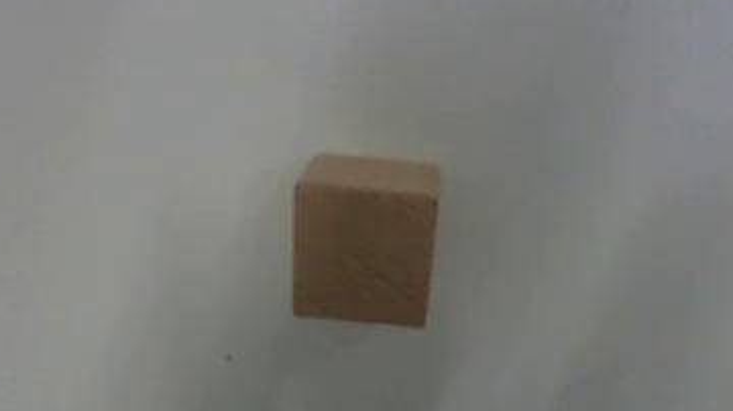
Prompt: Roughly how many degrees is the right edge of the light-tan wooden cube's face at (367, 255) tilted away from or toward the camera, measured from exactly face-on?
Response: 8° toward

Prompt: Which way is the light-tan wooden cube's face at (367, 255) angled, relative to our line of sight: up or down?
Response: down

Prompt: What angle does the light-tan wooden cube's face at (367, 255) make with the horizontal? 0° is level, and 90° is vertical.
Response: 2°

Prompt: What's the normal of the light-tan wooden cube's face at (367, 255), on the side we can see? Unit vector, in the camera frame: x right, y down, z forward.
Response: (-0.13, 0.26, -0.96)

